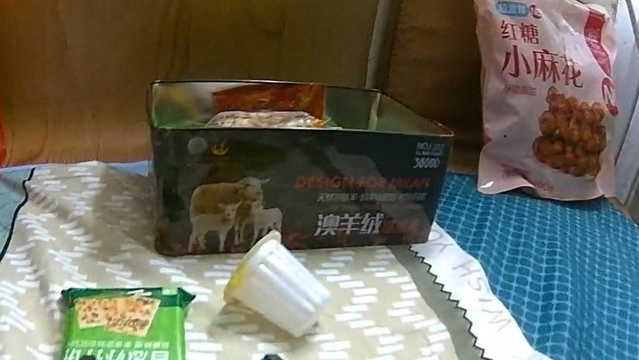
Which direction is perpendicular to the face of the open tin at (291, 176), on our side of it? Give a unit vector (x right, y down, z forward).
x=0.35, y=0.41, z=-0.84
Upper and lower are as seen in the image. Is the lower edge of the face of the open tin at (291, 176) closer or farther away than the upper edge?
farther away
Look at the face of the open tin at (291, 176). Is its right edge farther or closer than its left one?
farther
